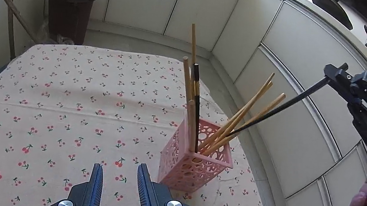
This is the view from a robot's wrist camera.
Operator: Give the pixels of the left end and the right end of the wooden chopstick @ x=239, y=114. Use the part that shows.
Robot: x=198, y=150 and x=276, y=75
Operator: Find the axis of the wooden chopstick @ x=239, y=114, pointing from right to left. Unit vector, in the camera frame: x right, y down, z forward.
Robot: (-0.73, 0.68, 0.07)
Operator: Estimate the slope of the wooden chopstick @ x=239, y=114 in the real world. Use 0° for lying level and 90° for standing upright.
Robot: 57°
